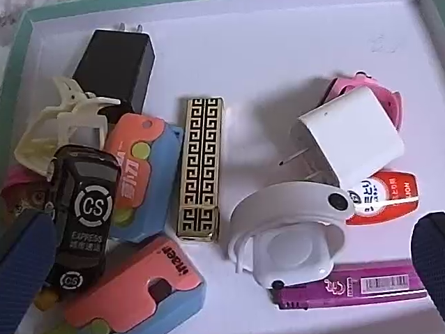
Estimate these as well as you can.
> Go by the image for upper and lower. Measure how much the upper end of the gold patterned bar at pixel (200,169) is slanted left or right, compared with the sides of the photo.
3° right
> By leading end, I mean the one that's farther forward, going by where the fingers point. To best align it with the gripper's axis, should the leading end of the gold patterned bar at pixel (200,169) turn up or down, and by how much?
Turn it 45° down
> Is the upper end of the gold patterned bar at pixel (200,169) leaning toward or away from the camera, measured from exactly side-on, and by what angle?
20° away
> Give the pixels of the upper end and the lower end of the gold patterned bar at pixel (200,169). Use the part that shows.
(204,96) and (196,241)
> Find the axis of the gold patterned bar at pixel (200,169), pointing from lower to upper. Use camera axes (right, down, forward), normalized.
(0.03, -0.94, 0.33)
